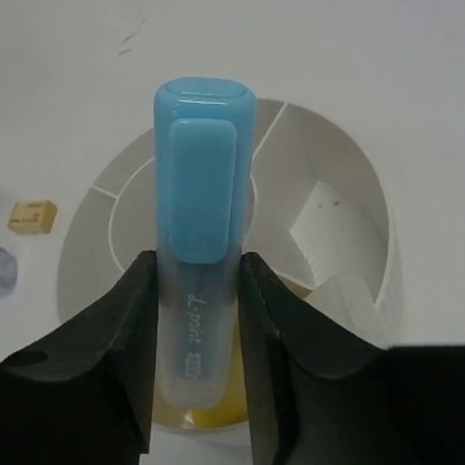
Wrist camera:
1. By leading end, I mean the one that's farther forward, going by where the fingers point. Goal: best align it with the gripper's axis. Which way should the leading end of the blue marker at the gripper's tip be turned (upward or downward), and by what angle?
Turn it 74 deg downward
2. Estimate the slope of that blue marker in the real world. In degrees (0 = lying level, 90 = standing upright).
55 deg
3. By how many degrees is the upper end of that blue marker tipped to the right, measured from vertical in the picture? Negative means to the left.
3
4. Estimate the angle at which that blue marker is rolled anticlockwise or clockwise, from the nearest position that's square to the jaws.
3 deg clockwise
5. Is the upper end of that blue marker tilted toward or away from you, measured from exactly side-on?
Toward me
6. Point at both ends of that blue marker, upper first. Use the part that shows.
column 207, row 78 and column 192, row 407
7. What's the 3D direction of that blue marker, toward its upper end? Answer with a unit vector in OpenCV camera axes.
x=0.07, y=-0.80, z=-0.60
